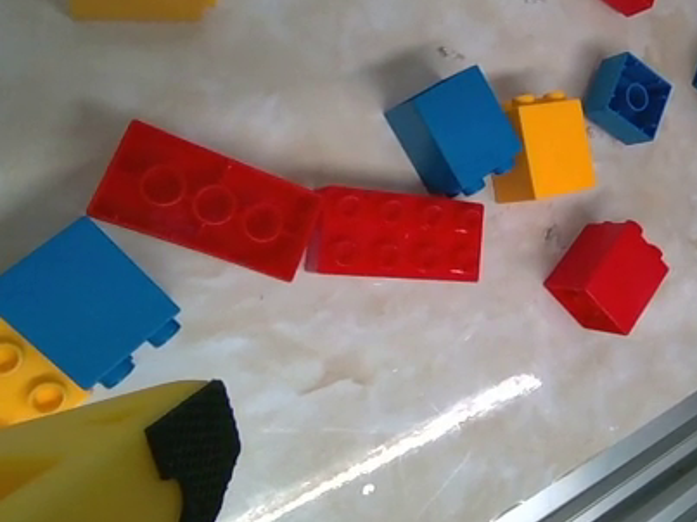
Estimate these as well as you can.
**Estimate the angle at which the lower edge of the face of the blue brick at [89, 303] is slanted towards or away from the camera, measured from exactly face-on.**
5 degrees away

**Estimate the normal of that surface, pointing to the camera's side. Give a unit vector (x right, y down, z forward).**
x=0.29, y=0.03, z=-0.96

